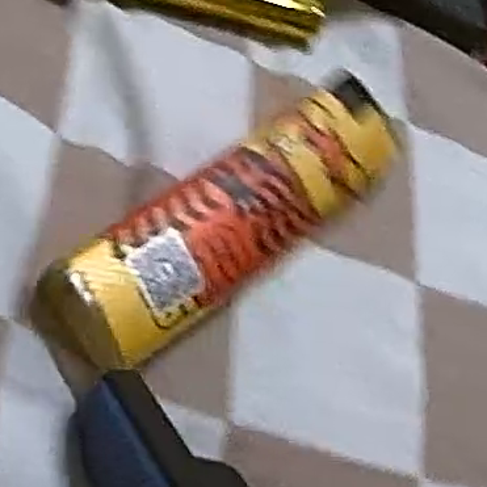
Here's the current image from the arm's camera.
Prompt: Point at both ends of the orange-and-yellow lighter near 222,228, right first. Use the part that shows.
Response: 378,103 and 57,344

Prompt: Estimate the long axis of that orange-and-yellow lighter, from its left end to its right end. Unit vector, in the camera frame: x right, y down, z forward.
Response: [0.65, -0.48, 0.58]

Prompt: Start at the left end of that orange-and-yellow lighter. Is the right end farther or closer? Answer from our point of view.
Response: Farther.

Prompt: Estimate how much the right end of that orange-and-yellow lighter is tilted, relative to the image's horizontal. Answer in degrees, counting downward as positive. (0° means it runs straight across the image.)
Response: -37

